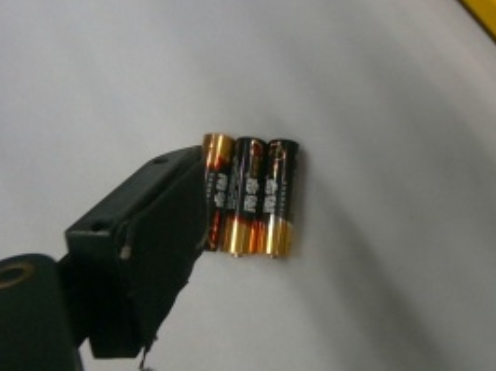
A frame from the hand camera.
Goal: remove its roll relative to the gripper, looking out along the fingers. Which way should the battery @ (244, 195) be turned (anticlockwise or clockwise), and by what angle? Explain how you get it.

Ends: upper (253, 137); lower (234, 256)
Axis, lower to upper (right, down, forward): x=0.14, y=-0.98, z=0.15
Fingers: x=0.17, y=-0.39, z=0.90
Result: turn it anticlockwise by 7°

